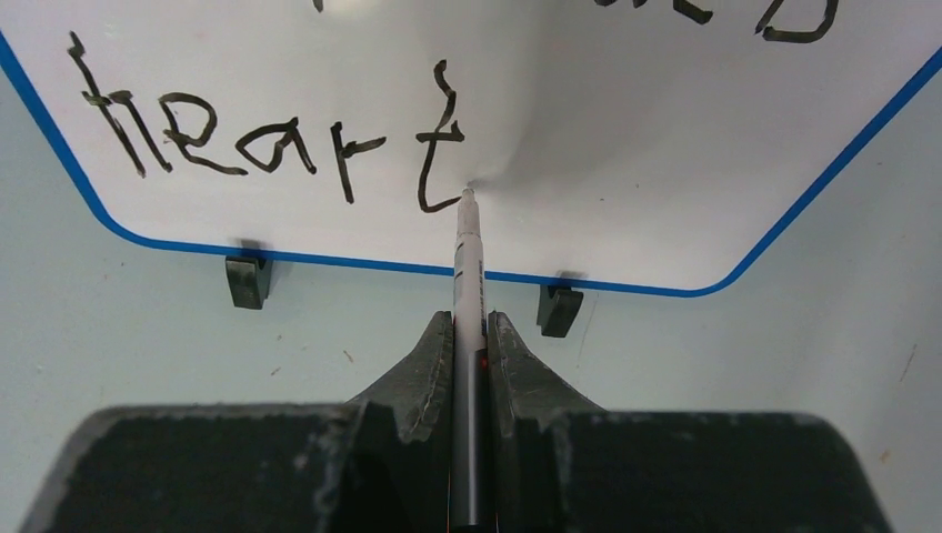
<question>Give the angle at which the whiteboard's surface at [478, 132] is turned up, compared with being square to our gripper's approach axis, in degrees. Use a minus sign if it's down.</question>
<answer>0</answer>
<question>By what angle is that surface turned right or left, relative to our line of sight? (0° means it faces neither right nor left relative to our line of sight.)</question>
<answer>1° right</answer>
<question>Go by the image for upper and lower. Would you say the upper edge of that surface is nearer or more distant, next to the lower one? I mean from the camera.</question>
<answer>nearer</answer>
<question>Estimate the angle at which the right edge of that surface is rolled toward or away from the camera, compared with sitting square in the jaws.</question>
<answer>1° away</answer>
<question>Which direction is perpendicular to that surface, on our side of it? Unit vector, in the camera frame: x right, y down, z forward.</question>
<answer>(0.01, 0.77, -0.64)</answer>
